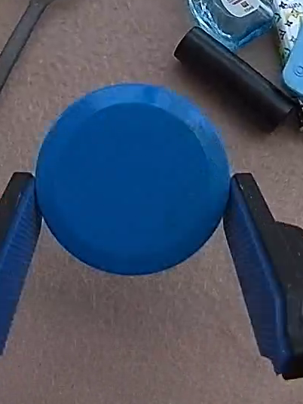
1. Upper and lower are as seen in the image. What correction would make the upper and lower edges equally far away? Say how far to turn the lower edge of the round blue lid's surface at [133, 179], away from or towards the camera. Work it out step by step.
Normal (right, down, forward): (0.03, 0.17, -0.98)
Result: turn it towards the camera by 7°
